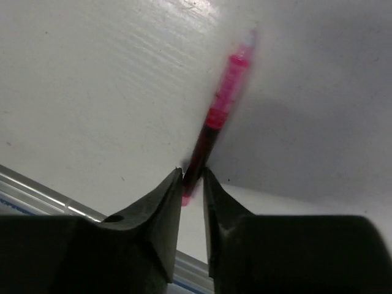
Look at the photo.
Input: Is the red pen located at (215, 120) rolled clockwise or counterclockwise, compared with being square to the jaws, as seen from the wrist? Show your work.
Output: Ends: upper (252, 29); lower (180, 204)
Axis, lower to upper (right, down, forward): (0.26, -0.69, -0.67)
Fingers: (0.02, -0.77, 0.64)
Result: Clockwise
